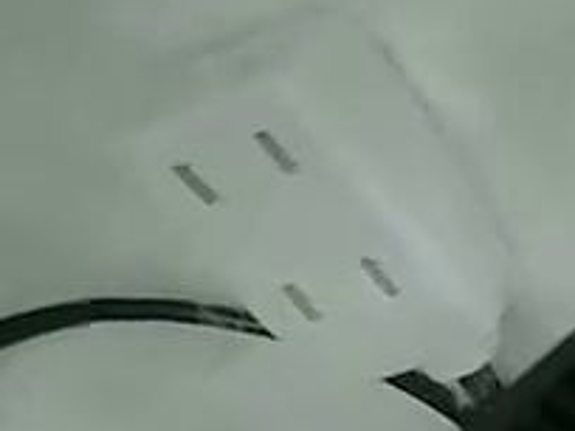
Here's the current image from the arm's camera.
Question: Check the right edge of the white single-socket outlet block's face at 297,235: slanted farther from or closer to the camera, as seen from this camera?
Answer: closer to the camera

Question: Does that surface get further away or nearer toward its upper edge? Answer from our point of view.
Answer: nearer

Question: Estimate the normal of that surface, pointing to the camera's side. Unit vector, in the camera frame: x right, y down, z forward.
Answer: (-0.24, 0.59, -0.77)

